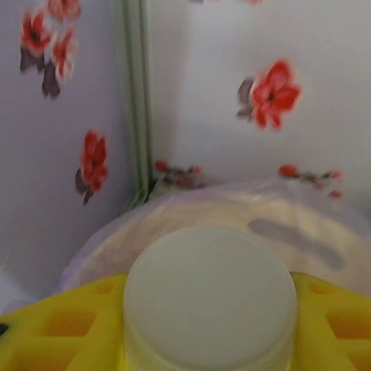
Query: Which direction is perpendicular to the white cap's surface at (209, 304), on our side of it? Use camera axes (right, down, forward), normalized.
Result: x=-0.01, y=-0.79, z=-0.62
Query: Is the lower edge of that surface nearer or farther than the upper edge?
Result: nearer
